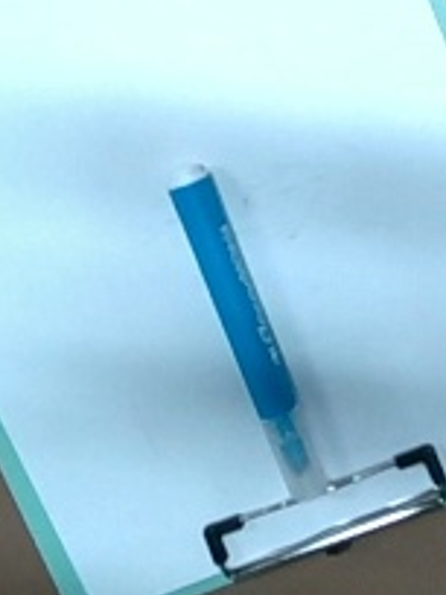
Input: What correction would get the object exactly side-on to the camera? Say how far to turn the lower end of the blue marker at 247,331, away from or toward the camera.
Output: turn it toward the camera by 18 degrees
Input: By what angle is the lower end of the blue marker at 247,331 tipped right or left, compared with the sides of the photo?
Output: right by 21 degrees
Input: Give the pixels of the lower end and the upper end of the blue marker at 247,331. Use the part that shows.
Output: 309,494 and 186,171
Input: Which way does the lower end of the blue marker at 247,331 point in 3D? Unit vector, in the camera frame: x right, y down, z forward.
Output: x=0.34, y=0.90, z=0.27
